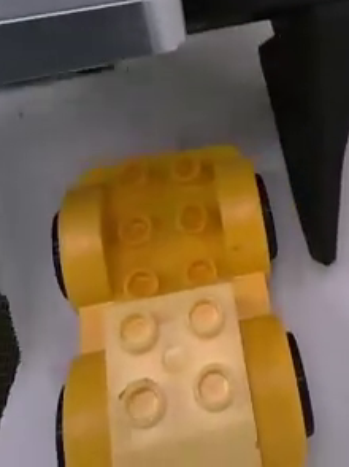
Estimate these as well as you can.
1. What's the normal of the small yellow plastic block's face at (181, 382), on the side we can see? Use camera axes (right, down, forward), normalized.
[-0.08, -0.33, -0.94]
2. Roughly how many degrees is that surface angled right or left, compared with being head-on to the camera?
left by 4°
